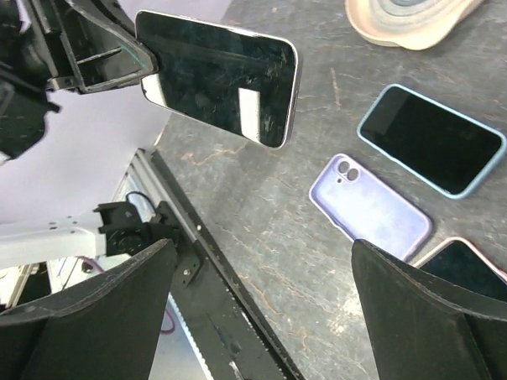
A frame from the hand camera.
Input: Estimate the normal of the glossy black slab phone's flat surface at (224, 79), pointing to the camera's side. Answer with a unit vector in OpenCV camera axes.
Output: x=-0.57, y=0.40, z=-0.72
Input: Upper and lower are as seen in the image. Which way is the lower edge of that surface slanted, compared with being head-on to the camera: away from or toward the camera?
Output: away from the camera
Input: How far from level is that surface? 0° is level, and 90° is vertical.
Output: 36°
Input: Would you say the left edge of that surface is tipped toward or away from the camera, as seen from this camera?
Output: away from the camera
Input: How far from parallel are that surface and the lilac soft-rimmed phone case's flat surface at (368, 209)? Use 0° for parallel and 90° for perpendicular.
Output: 37°
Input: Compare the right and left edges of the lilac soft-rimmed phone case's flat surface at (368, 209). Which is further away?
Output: the left edge
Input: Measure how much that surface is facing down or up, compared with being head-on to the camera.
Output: up by 12°
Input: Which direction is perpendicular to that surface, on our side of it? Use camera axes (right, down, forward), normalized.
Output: x=-0.68, y=-0.23, z=-0.70
